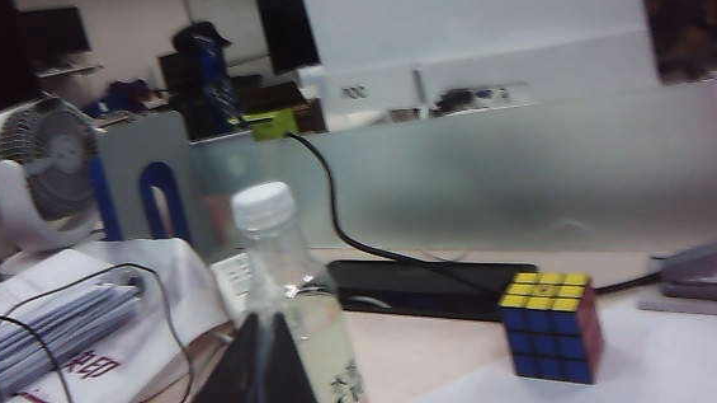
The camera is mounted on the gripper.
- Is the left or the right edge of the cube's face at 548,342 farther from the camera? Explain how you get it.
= Normal (right, down, forward): (-0.46, 0.35, -0.81)
Result: Left
